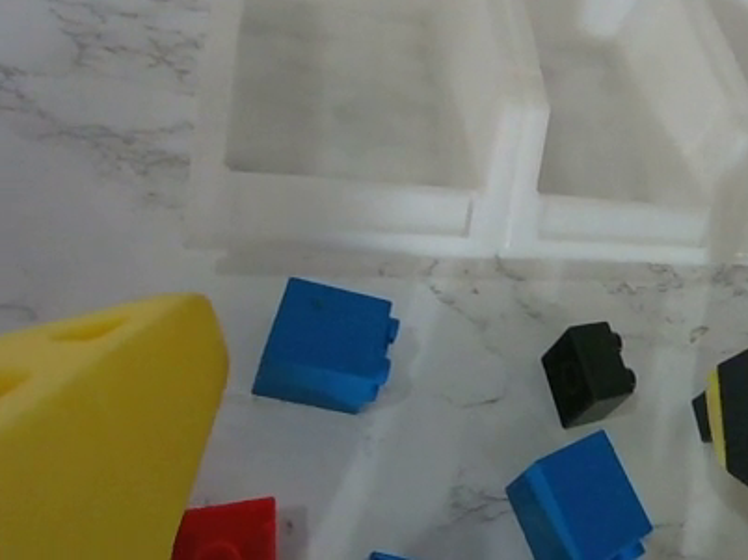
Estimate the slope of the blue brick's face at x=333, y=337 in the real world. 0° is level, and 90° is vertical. 1 degree
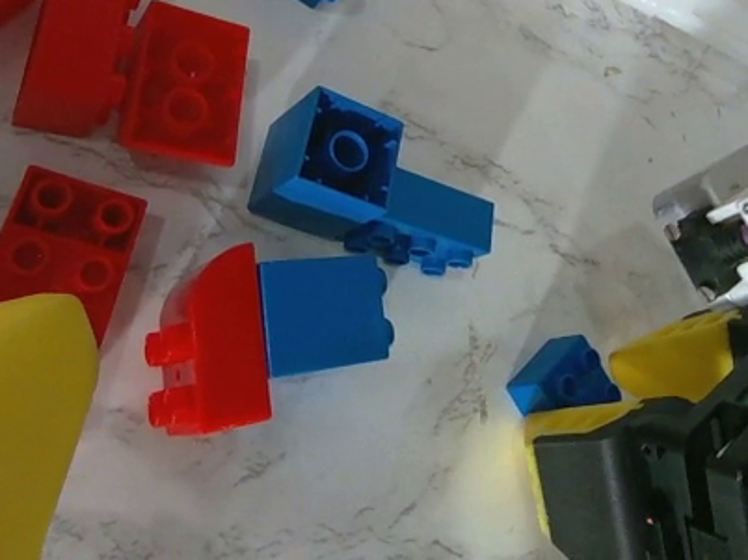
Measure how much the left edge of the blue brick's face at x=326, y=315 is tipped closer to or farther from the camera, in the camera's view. closer to the camera by 27 degrees
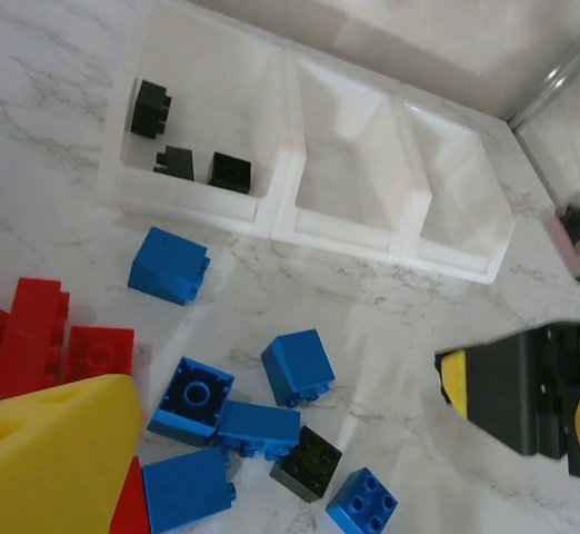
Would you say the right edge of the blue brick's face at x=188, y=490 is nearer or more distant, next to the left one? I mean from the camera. more distant
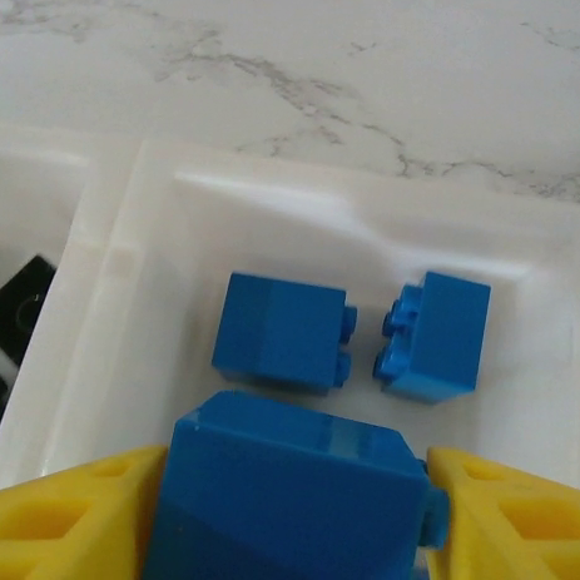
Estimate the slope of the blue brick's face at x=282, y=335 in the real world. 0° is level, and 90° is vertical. 1 degree
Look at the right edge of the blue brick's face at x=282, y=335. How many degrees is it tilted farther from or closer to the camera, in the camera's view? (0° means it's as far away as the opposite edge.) closer to the camera by 1 degree
